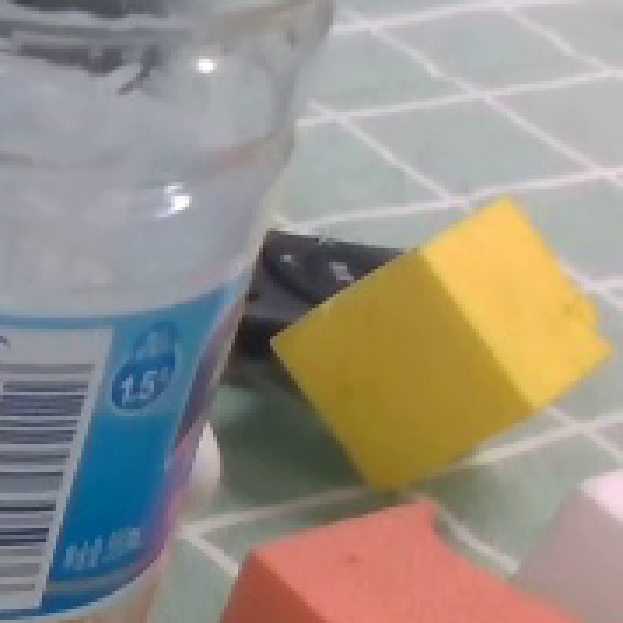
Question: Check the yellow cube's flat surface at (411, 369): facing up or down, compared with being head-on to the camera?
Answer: Down

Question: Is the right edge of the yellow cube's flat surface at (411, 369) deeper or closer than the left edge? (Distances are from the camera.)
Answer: Closer

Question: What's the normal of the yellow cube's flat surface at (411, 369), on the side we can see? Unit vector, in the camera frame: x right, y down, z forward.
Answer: x=-0.56, y=0.12, z=-0.82

